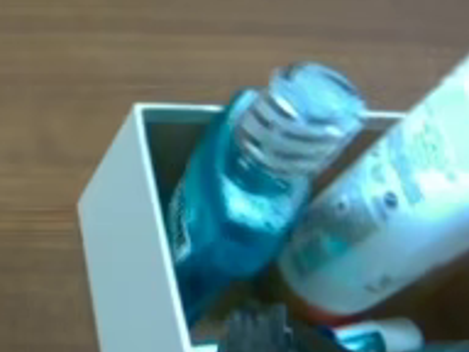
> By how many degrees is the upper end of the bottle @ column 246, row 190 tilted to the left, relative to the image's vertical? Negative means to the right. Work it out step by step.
Ends: upper column 323, row 66; lower column 171, row 309
Result: -32
